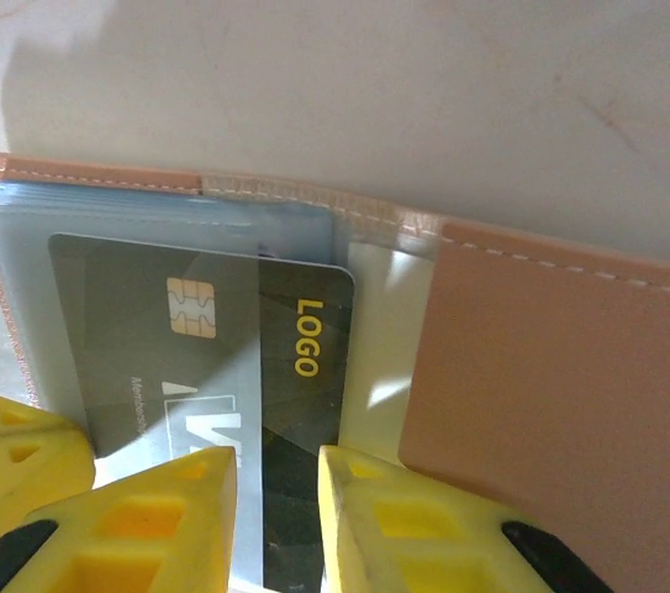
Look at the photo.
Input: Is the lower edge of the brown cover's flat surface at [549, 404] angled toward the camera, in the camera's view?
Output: nope
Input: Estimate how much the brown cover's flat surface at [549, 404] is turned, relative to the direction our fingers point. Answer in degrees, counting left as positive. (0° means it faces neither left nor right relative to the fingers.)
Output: 20
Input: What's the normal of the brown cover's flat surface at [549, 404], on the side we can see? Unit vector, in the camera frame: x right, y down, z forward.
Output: [-0.23, 0.38, -0.90]
